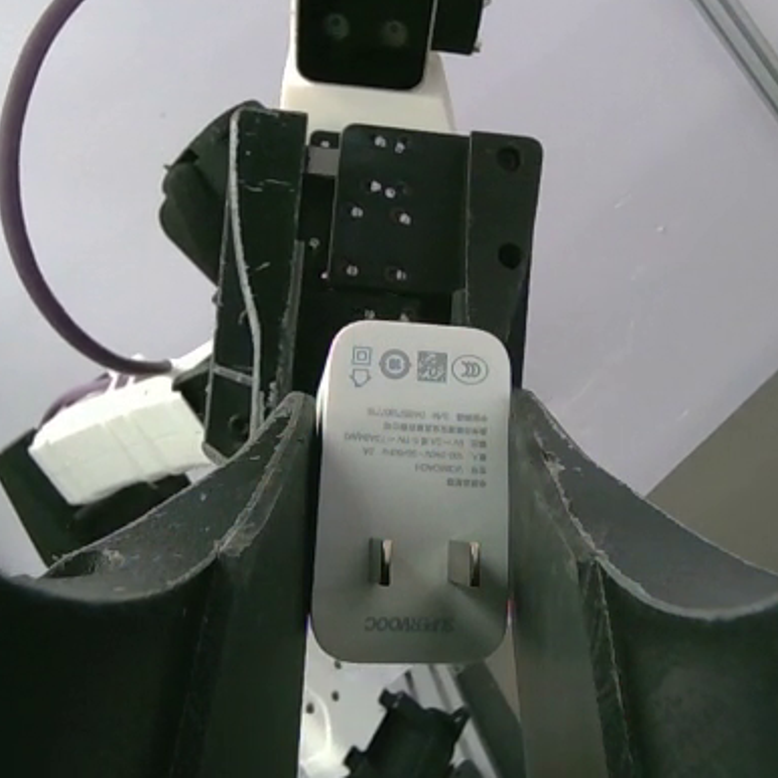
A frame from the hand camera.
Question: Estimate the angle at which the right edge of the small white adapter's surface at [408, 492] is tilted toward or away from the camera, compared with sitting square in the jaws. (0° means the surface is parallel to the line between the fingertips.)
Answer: away by 8°

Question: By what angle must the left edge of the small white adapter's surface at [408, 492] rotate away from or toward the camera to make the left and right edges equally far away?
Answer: turn it away from the camera by 7°

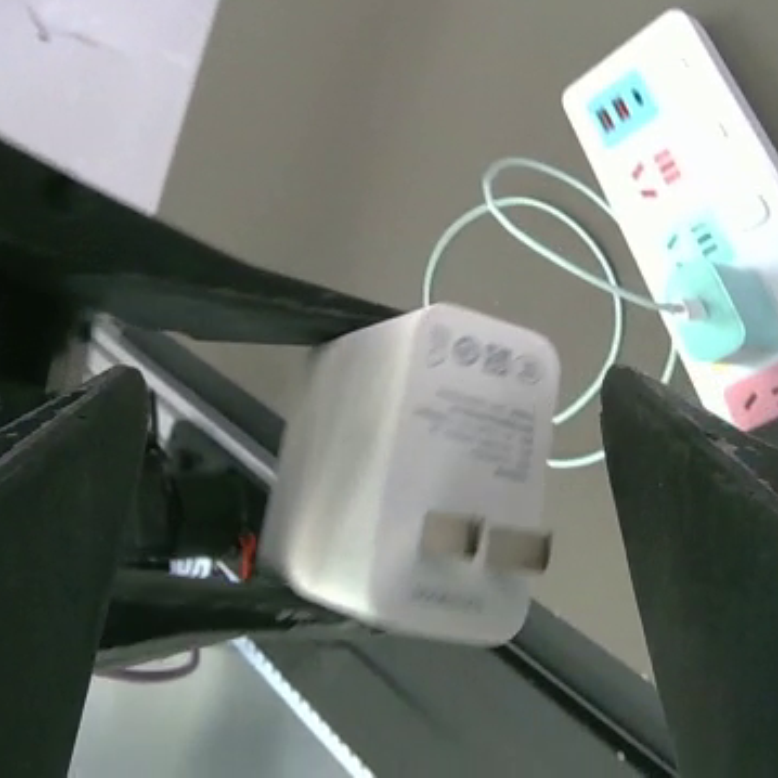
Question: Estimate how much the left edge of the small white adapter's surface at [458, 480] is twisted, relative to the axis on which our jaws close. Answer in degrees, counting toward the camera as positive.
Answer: 19

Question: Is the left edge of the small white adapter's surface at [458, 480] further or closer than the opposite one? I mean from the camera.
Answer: closer

